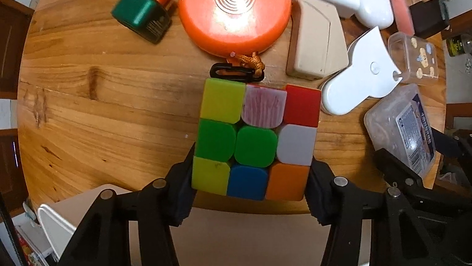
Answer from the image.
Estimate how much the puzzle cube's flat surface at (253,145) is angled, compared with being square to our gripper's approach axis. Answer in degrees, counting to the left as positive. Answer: 1
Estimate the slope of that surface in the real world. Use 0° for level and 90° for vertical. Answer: 3 degrees
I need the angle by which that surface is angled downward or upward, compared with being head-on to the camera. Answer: Downward by 12 degrees
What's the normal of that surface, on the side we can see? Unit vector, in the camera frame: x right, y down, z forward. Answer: (-0.07, 0.15, -0.99)
